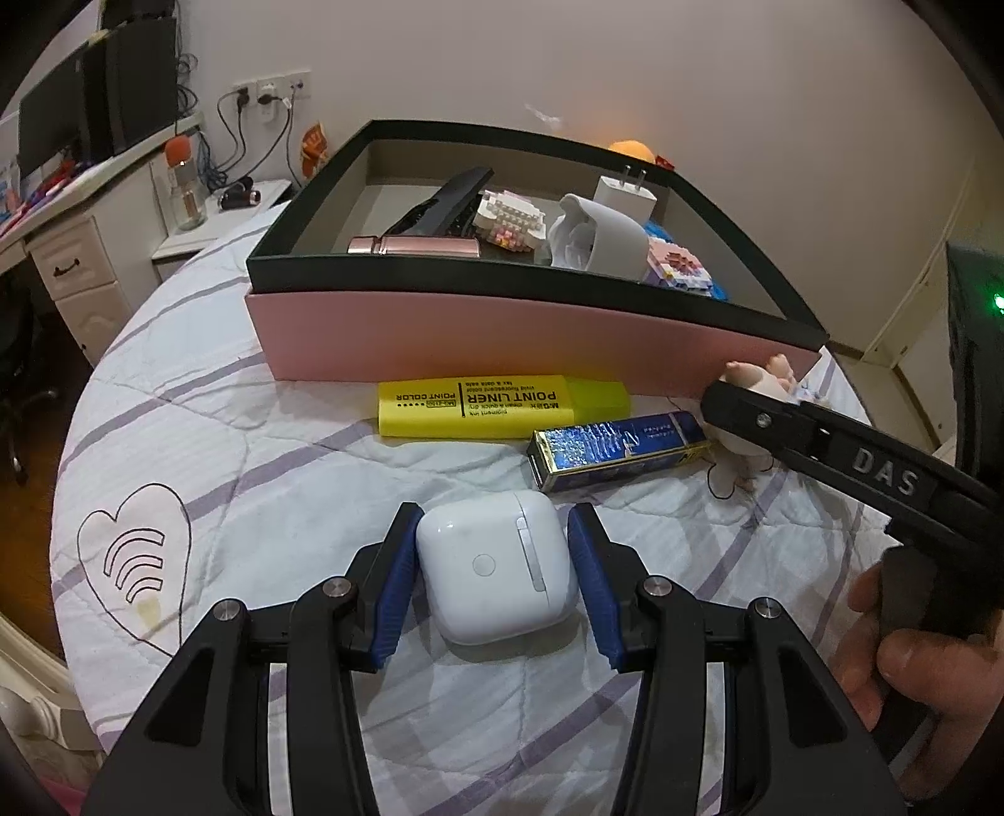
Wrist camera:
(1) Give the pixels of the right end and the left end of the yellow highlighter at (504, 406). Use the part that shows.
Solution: (629, 400) and (378, 412)
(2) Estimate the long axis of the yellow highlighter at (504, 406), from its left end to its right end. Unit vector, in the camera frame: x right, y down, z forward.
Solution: [0.97, -0.04, 0.24]
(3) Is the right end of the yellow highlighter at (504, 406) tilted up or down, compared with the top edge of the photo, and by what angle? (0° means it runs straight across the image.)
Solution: Up by 3°
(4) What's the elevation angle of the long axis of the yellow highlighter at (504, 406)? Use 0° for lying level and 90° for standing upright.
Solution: 1°
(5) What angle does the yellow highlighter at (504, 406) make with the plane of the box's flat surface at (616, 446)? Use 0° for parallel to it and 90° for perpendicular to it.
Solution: 1°
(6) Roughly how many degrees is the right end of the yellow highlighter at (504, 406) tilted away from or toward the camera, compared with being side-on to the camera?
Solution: Away from the camera by 16°
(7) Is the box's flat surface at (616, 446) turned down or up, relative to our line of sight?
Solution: Up
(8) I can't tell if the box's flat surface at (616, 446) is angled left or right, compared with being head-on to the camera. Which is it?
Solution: Right
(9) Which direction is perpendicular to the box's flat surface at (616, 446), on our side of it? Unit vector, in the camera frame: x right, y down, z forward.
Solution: [0.16, -0.57, -0.81]
